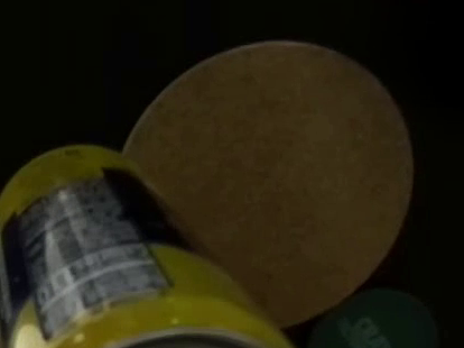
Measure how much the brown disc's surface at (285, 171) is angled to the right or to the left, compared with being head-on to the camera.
18° to the right
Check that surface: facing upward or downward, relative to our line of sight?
downward
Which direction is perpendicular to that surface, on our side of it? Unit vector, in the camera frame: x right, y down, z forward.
x=0.24, y=0.24, z=-0.94
